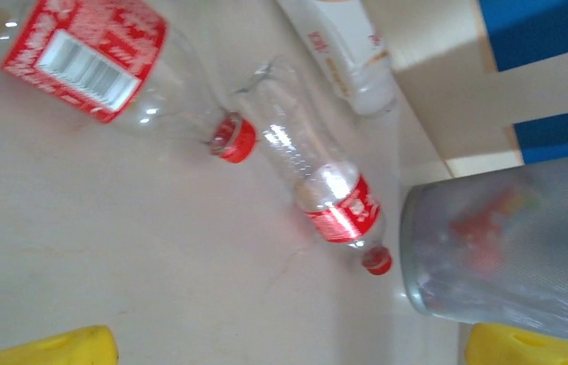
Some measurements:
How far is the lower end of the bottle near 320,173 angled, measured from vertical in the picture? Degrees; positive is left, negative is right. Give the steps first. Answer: Ends: lower 387,271; upper 252,74
Result: -34
